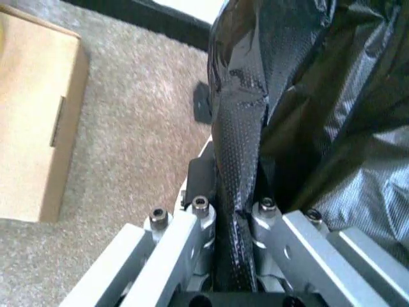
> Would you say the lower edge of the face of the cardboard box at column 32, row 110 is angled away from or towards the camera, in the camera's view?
towards the camera
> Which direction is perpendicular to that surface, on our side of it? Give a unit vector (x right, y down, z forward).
x=0.35, y=-0.22, z=-0.91
